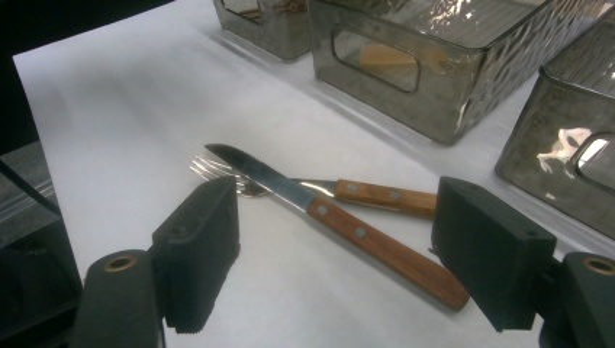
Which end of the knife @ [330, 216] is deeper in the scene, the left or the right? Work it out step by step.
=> Ends: right [468, 299]; left [208, 141]
Axis, left to right (right, down, forward): x=0.76, y=0.42, z=-0.49
Result: The left end.
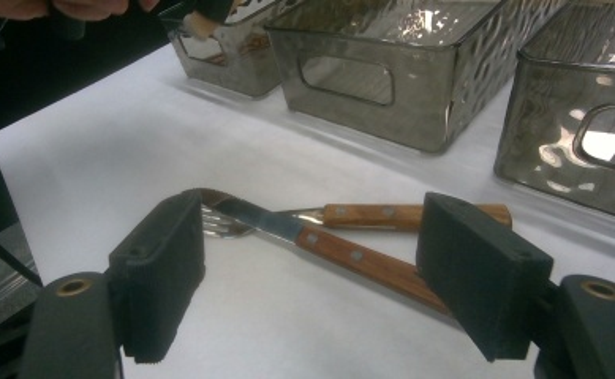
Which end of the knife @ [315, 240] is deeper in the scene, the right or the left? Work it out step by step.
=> Ends: right [453, 299]; left [191, 187]
Axis, left to right (right, down, forward): x=0.82, y=0.27, z=-0.50
Result: The left end.
